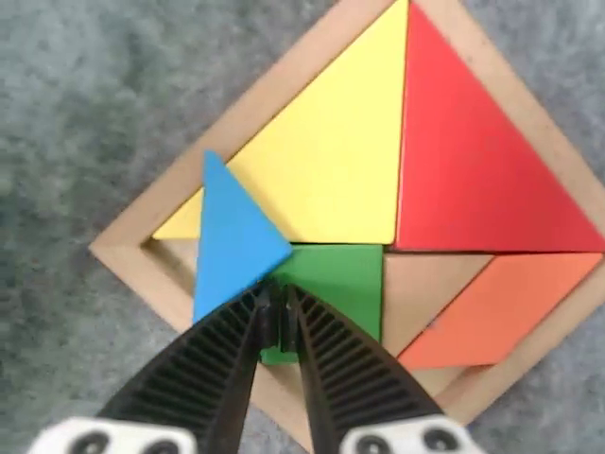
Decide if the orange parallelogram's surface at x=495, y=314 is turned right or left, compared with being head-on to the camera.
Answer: Right
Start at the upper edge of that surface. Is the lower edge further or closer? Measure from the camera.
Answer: Further
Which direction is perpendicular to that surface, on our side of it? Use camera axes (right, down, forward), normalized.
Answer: [0.11, 0.15, -0.98]
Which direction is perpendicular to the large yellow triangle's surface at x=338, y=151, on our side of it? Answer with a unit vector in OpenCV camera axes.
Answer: [0.08, 0.13, -0.99]
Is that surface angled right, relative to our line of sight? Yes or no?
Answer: Yes
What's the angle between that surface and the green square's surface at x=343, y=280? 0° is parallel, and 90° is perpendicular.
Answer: 5 degrees
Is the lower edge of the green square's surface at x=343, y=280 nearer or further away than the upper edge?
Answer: Further away
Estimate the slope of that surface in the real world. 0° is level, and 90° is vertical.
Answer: 6 degrees
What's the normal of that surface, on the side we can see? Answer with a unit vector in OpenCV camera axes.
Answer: [-0.01, 0.15, -0.99]
